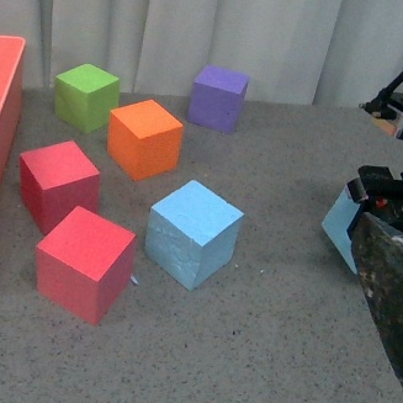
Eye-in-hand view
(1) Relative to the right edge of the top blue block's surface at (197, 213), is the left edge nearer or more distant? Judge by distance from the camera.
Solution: nearer
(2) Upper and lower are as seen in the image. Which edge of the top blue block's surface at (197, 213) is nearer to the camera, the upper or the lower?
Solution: lower
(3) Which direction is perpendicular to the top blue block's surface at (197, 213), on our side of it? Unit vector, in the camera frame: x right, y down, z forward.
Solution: [0.19, -0.74, -0.65]
